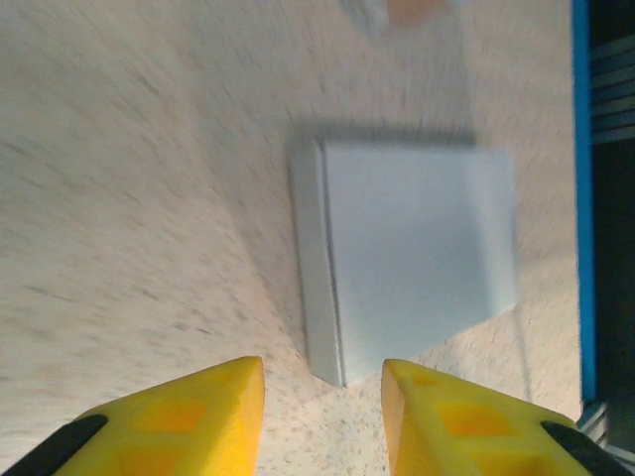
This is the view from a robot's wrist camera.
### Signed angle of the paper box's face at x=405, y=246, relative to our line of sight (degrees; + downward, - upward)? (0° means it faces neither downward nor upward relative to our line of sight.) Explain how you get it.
Normal (right, down, forward): (0.59, 0.01, -0.81)
Result: 2

